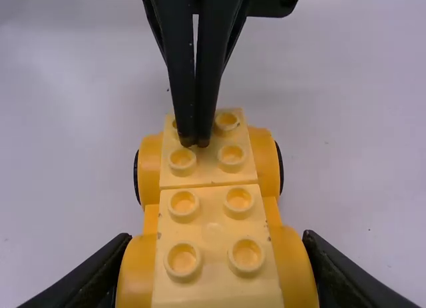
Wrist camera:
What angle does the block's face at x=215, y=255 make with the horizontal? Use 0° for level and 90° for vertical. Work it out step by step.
Normal (right, down, forward): x=-0.03, y=-0.64, z=-0.77
Up: x=-0.03, y=-0.65, z=-0.76
Result: 1 degree
